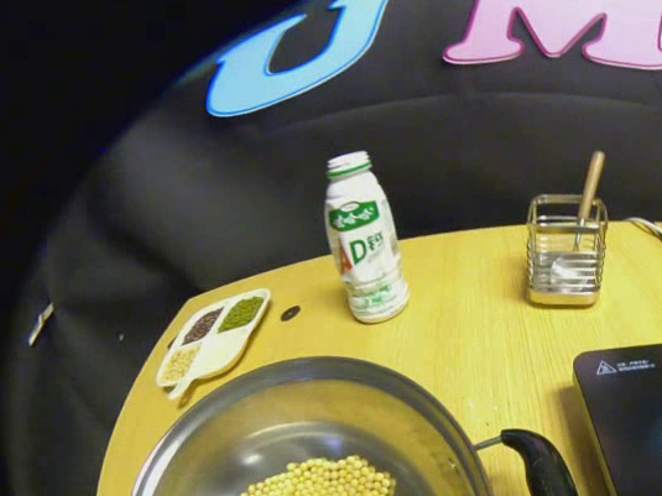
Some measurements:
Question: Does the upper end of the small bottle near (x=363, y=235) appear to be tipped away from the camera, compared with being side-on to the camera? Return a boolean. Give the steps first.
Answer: Ends: upper (x=347, y=153); lower (x=387, y=318)
Axis, lower to upper (right, down, forward): [-0.32, -0.91, -0.25]
Result: False

